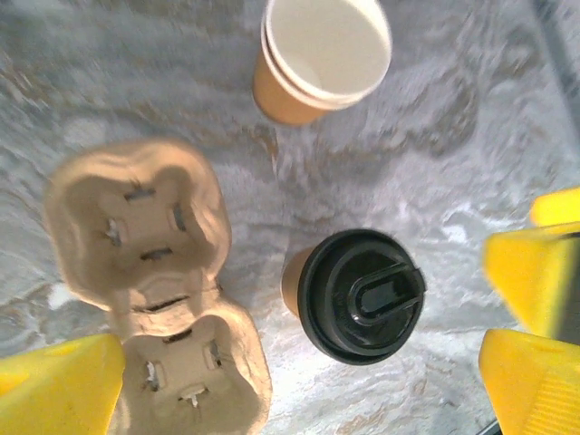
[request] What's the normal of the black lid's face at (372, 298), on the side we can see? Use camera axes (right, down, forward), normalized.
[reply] x=0.29, y=-0.08, z=-0.95
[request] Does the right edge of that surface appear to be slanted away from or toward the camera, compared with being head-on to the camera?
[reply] Away from the camera.
